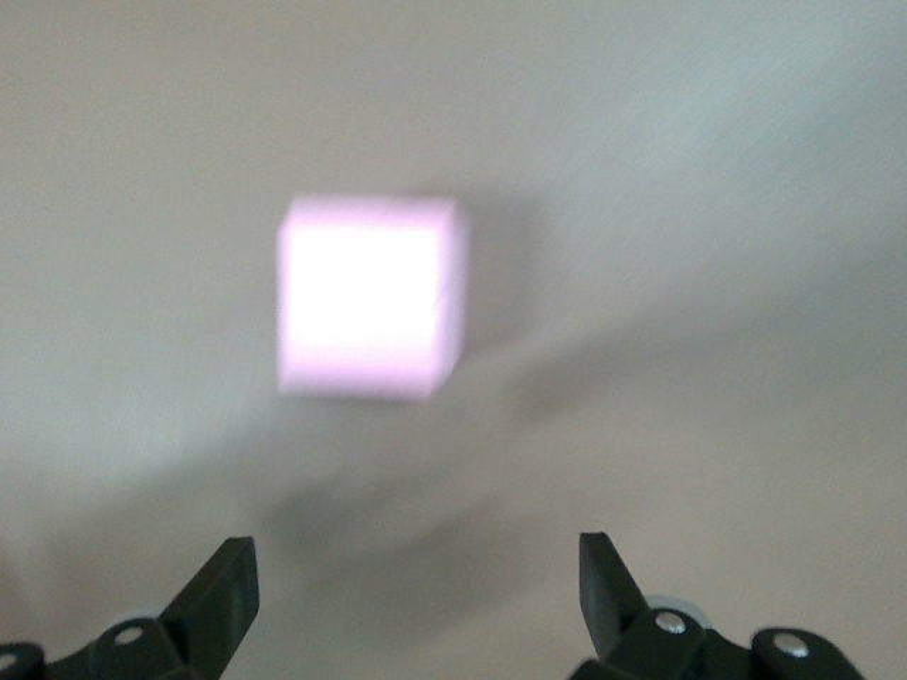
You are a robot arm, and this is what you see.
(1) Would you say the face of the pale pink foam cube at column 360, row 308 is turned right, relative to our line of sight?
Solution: No.
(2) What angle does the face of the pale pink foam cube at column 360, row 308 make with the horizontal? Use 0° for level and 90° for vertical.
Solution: 2 degrees.
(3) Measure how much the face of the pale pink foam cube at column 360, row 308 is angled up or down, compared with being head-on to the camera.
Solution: 3 degrees down.
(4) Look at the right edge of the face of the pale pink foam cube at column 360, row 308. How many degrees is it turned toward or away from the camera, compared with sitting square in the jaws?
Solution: 7 degrees toward the camera.
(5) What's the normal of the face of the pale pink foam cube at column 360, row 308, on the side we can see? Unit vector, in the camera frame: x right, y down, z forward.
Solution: [-0.11, 0.10, -0.99]
